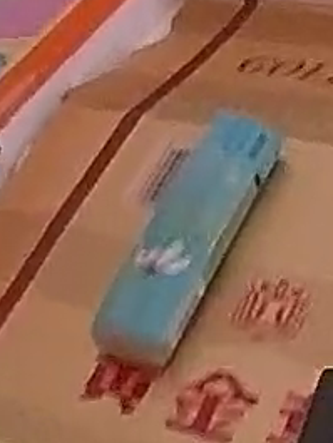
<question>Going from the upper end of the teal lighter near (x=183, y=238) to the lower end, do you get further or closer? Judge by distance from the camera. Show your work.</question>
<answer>Ends: lower (x=117, y=359); upper (x=253, y=118)
Axis, upper to lower (right, down, forward): x=-0.44, y=0.73, z=-0.53
Result: Closer.</answer>
